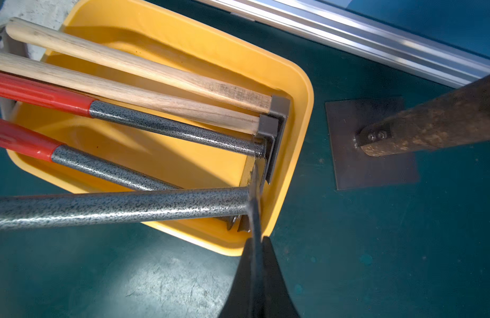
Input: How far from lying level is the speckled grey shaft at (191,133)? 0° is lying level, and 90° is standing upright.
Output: 13°
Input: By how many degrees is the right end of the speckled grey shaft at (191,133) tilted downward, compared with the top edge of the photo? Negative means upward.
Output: 14
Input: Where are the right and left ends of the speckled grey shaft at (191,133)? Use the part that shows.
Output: (265,152) and (90,107)
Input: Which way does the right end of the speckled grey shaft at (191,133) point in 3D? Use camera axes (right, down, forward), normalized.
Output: (0.96, 0.22, 0.19)
